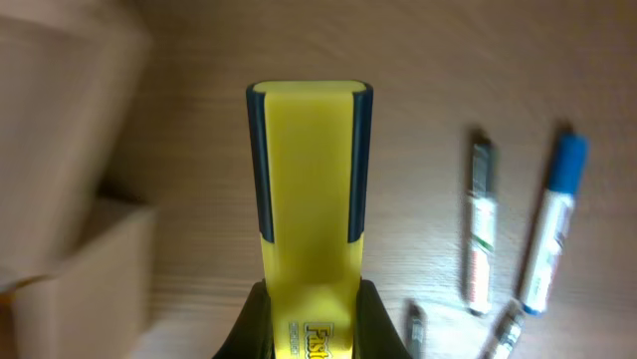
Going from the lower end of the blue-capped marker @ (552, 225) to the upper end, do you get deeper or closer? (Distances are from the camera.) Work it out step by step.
Ends: upper (575, 134); lower (530, 314)
Axis, lower to upper (right, down, forward): x=-0.01, y=-0.95, z=-0.32
Result: closer
